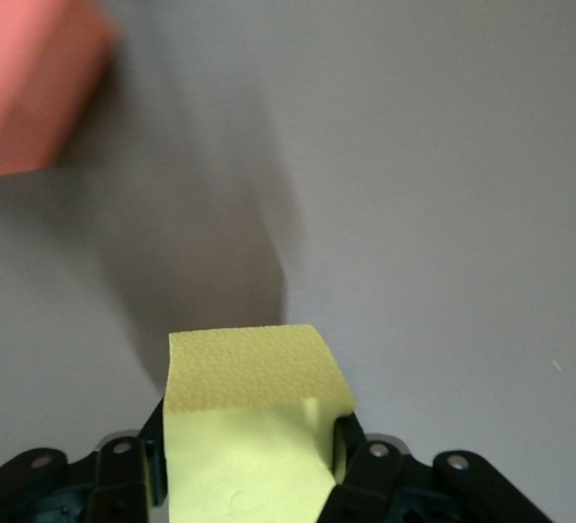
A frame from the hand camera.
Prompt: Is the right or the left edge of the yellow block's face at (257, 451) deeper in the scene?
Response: the right edge

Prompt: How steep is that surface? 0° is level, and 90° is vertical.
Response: 6 degrees

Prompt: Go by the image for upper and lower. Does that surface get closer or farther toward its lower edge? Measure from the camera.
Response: farther

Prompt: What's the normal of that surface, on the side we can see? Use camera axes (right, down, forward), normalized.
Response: (0.20, 0.17, -0.96)

